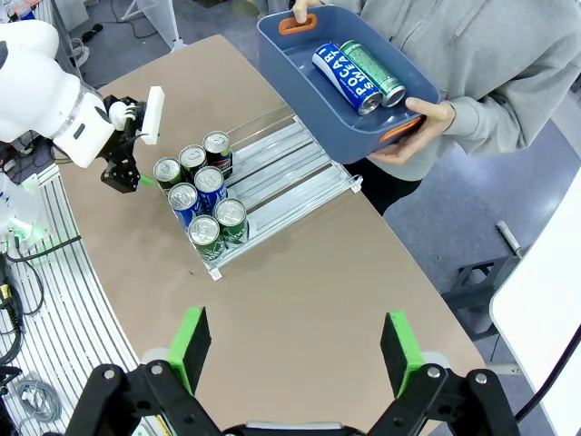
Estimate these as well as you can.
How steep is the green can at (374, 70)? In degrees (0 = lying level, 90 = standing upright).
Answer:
4°
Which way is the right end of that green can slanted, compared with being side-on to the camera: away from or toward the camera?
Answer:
toward the camera
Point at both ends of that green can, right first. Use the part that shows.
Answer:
(402, 99) and (345, 42)
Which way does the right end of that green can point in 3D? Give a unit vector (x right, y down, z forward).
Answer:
[0.59, 0.79, -0.18]
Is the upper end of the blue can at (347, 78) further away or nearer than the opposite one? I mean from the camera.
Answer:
further away
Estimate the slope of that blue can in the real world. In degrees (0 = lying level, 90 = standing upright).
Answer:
2°
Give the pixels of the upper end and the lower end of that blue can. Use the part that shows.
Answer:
(317, 49) and (375, 108)
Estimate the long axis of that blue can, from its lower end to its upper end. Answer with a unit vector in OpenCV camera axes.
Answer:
[-0.56, -0.80, 0.23]
